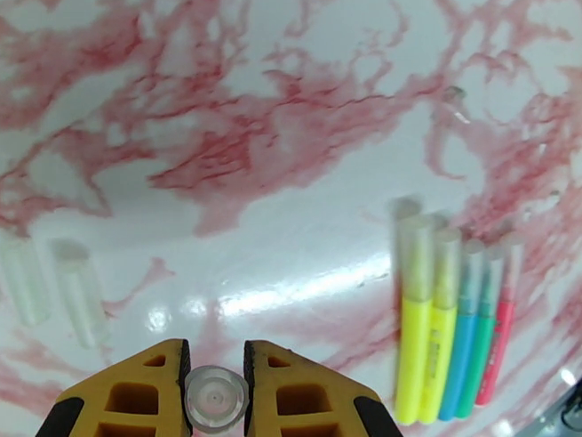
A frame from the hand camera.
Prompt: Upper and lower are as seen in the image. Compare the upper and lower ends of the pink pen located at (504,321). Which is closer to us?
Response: Upper

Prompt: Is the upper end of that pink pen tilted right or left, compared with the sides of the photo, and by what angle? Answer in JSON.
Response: {"direction": "right", "degrees": 11}

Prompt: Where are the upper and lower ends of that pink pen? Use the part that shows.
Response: (516,233) and (481,405)

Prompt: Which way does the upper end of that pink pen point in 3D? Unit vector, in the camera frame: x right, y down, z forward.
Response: x=-0.17, y=-0.93, z=-0.33

